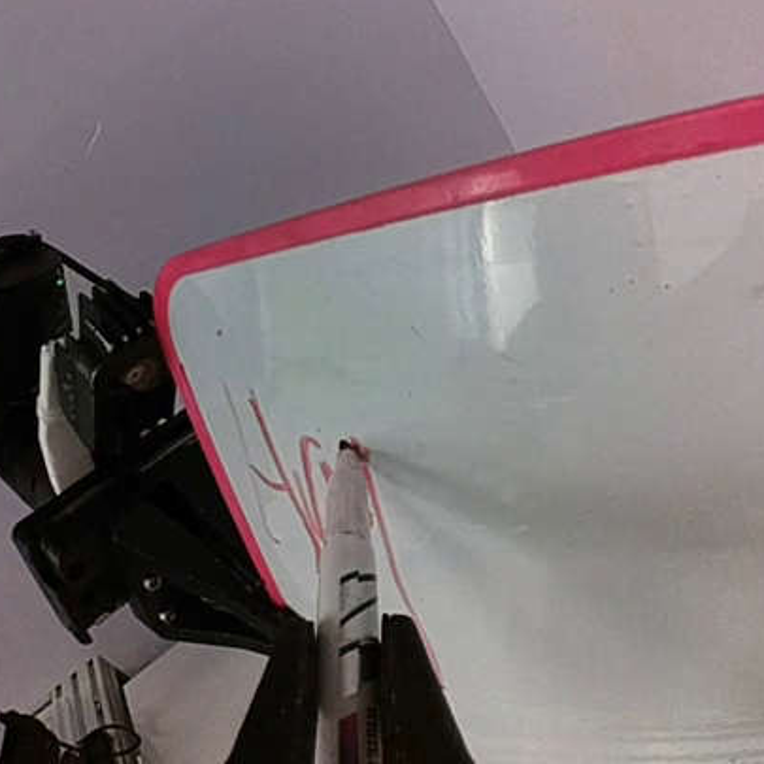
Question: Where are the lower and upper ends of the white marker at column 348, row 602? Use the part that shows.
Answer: column 346, row 763 and column 349, row 442

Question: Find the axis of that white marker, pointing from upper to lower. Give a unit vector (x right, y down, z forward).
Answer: (0.04, 0.35, -0.93)

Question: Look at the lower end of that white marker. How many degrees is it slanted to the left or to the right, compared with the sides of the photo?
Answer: 1 deg left

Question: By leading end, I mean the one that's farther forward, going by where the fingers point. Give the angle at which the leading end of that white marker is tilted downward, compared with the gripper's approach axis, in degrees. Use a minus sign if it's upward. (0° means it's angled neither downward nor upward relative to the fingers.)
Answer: 12

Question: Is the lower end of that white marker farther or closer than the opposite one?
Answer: closer

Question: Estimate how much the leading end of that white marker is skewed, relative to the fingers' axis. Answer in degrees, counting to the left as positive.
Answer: 0

